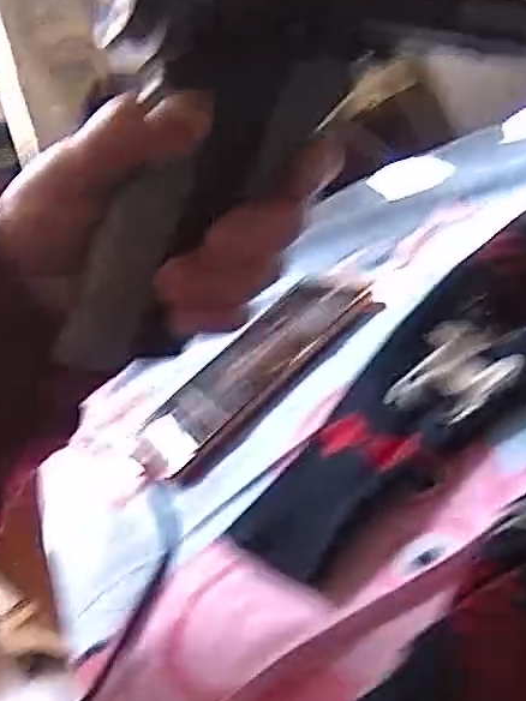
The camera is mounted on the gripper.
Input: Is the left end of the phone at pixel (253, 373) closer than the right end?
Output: yep
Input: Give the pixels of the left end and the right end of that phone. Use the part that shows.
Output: (149, 476) and (360, 274)
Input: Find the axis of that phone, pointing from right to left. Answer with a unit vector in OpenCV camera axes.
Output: (-0.66, 0.61, -0.44)
